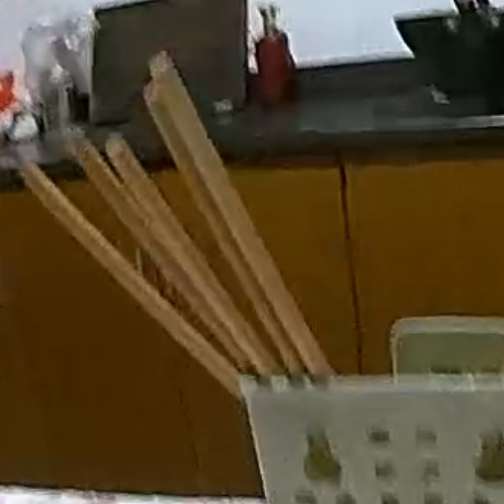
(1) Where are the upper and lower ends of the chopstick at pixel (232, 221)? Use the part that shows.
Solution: (152, 57) and (318, 382)
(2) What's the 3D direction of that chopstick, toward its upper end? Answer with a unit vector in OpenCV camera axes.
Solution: (-0.43, -0.79, -0.44)
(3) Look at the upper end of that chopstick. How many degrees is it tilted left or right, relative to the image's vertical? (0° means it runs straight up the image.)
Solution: 27° left
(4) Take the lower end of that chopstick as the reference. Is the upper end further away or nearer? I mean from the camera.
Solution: nearer
